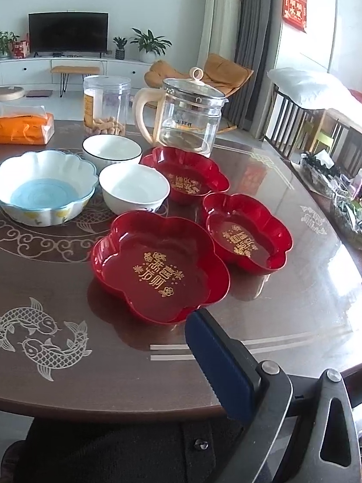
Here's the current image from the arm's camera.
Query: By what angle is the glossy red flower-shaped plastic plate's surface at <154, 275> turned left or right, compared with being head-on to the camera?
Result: 17 deg right
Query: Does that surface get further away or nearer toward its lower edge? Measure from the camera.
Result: nearer
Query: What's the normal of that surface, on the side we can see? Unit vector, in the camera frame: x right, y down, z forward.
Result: [0.29, -0.67, -0.68]
